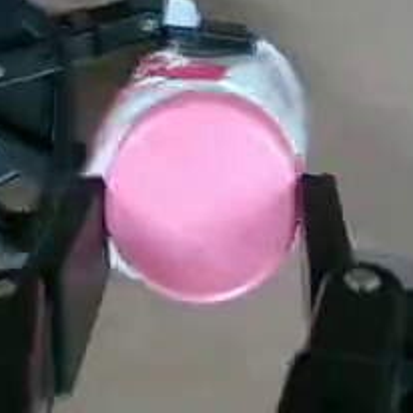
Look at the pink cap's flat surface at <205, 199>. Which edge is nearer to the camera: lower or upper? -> Upper
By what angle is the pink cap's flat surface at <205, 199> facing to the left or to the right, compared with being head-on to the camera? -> Left by 3°
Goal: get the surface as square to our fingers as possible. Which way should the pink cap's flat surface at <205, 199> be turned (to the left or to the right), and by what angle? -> 0°
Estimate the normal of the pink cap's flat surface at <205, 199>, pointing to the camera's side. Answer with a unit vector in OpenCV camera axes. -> (-0.05, 0.38, -0.92)
